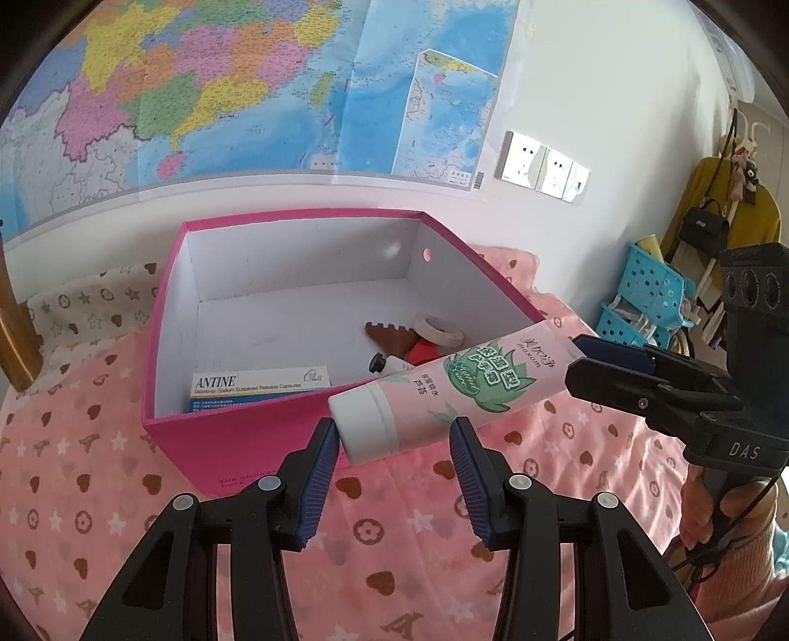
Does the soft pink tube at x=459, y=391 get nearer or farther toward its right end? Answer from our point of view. Farther.
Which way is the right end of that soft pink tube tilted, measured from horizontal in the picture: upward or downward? Up.
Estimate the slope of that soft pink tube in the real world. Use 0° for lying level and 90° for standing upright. 7 degrees.
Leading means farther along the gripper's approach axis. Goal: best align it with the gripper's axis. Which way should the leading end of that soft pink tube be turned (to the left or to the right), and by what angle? Turn it left by 67 degrees.
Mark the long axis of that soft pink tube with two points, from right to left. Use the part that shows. x=576, y=339 and x=337, y=436
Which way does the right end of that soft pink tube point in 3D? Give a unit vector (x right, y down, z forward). x=0.90, y=-0.24, z=0.36
